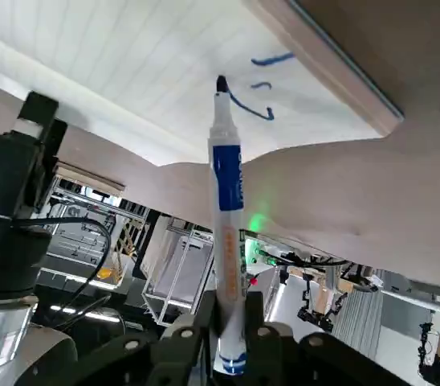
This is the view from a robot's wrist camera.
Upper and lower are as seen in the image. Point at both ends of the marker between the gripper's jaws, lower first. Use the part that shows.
(236, 374) and (221, 75)
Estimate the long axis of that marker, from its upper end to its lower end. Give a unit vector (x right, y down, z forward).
x=0.05, y=0.99, z=0.16
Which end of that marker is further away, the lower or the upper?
The lower end
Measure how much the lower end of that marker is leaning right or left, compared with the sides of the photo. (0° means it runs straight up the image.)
Right by 3°
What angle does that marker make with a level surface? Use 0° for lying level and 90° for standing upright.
60°
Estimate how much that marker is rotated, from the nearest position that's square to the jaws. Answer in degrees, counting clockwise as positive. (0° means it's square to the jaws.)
-2
